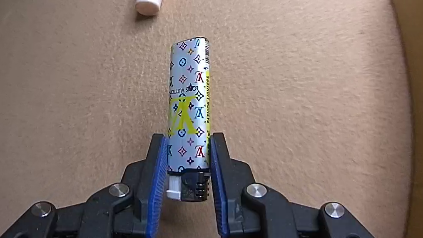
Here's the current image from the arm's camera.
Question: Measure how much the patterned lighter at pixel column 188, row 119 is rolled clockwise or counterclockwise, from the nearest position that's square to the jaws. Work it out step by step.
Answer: Ends: upper column 189, row 36; lower column 186, row 201
Axis, lower to upper (right, down, forward): (-0.01, -0.97, 0.26)
Fingers: (-0.09, -0.42, 0.90)
Result: 1 deg clockwise

